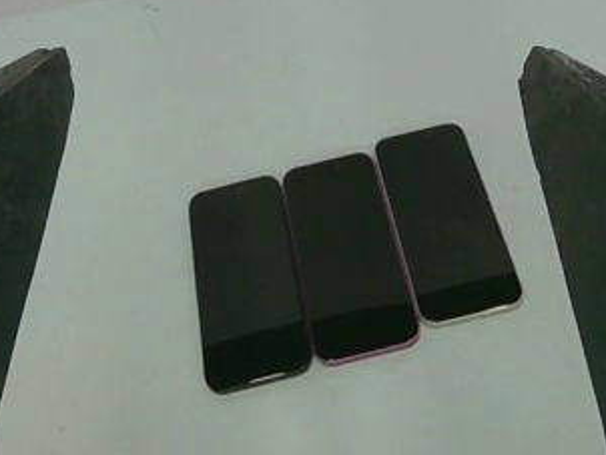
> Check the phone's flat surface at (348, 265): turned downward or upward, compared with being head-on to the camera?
upward
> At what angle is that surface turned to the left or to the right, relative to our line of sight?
to the left by 7 deg
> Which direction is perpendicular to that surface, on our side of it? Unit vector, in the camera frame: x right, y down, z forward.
(-0.16, -0.47, -0.87)
